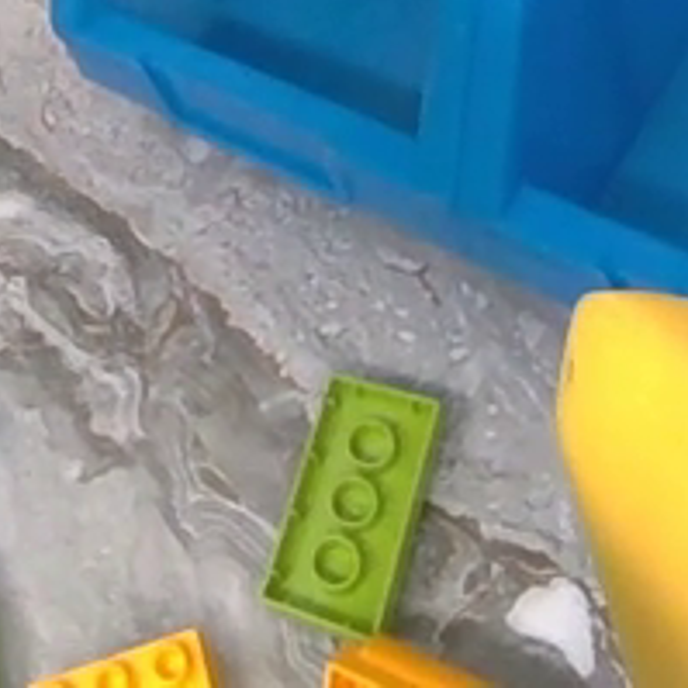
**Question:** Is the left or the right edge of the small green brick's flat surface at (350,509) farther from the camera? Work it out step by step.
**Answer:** Normal (right, down, forward): [-0.22, -0.41, -0.88]
Result: the left edge

